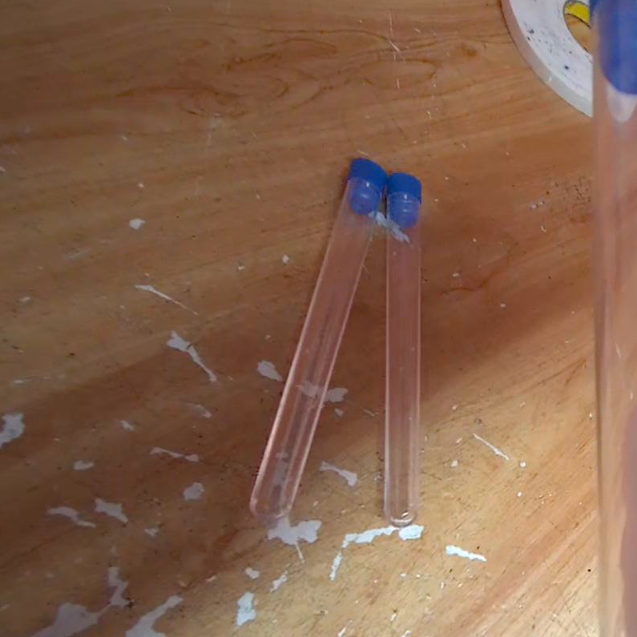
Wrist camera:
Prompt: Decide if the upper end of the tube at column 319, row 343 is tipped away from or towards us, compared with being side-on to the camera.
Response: away from us

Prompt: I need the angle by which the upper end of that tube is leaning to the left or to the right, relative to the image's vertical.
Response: to the right by 16°

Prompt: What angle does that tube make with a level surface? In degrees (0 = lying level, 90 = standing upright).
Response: 1°

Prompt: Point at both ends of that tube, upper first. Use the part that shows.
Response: column 371, row 161 and column 267, row 524

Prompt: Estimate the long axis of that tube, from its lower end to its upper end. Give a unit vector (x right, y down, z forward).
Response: [0.27, -0.85, 0.45]

